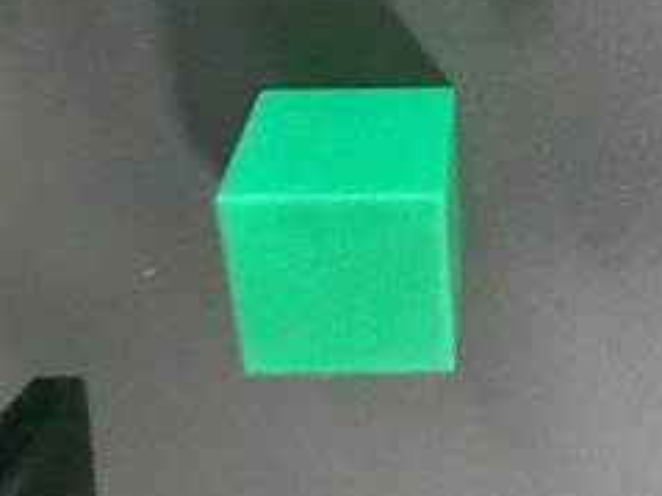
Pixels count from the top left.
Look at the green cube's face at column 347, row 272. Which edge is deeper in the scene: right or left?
left

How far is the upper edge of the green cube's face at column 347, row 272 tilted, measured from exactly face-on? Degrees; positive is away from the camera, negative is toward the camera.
-36

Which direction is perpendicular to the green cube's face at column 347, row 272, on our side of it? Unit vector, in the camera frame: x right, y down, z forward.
x=-0.14, y=0.57, z=-0.81

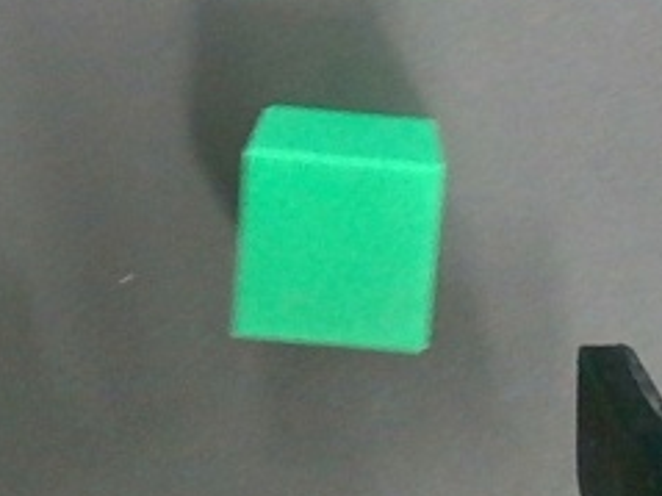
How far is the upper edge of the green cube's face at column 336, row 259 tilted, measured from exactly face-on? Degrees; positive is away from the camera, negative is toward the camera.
-19

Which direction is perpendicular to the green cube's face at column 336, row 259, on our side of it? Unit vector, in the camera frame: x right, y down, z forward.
x=-0.03, y=0.32, z=-0.95

